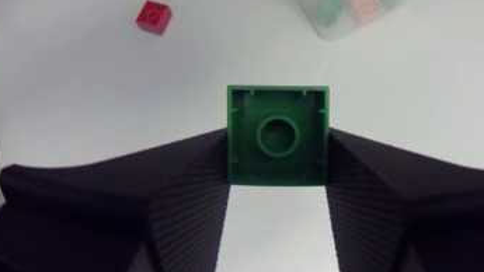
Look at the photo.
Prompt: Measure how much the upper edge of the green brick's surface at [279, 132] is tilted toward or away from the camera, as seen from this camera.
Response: 1° toward the camera

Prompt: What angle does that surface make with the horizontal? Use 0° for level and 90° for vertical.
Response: 11°

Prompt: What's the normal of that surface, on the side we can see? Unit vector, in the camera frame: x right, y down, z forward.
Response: (-0.11, 0.03, -0.99)

